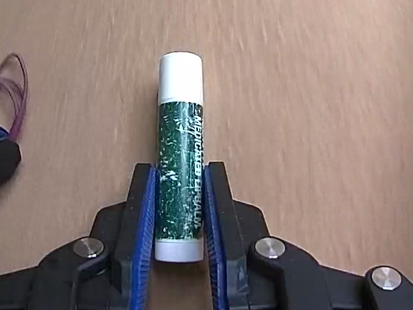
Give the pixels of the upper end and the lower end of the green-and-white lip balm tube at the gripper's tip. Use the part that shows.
(180, 51) and (179, 263)
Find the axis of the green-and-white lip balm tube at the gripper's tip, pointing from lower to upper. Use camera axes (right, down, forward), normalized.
[-0.02, -0.98, 0.19]
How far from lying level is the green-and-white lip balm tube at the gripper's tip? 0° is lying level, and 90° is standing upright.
2°.
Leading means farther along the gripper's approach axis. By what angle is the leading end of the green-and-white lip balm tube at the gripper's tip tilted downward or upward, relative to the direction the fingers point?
Up by 52°.
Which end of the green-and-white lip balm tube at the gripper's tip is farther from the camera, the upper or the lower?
Upper.
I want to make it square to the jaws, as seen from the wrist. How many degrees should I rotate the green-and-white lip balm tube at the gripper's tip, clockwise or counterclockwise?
0°.
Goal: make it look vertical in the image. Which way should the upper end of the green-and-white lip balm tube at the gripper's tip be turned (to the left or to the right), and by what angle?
0°.
